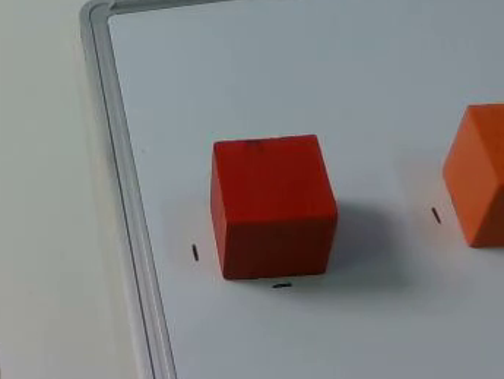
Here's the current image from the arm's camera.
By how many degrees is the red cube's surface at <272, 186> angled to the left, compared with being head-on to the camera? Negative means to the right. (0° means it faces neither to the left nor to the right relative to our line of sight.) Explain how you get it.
Normal (right, down, forward): (0.06, -0.61, -0.79)
Result: -5

